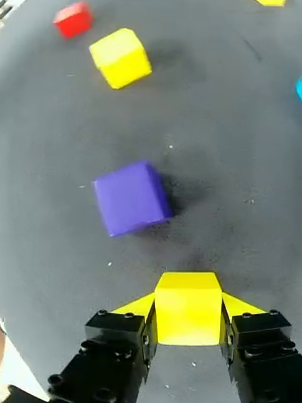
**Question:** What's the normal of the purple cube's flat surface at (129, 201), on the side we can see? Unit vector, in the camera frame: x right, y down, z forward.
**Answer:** x=-0.24, y=-0.07, z=-0.97

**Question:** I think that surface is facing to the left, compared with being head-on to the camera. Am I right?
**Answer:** yes

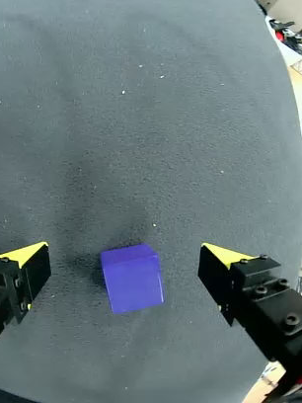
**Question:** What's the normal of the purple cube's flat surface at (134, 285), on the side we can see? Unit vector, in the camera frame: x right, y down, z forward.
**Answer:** x=0.21, y=-0.01, z=-0.98

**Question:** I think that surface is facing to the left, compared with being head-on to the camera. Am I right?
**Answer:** no

